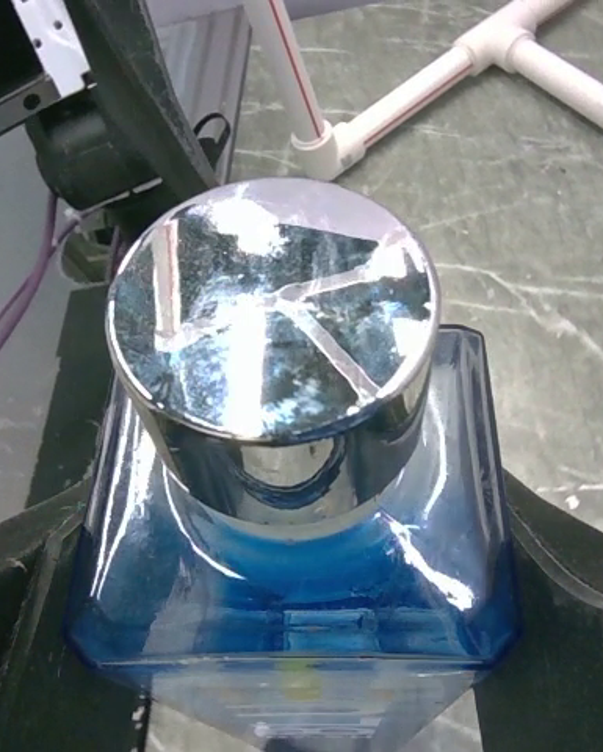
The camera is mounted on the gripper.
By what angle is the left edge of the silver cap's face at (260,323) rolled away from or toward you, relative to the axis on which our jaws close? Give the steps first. Normal (right, down, forward): x=-0.10, y=-0.55, z=-0.83
Line between the fingertips: x=1.00, y=0.00, z=-0.06
Result: 3° away from me
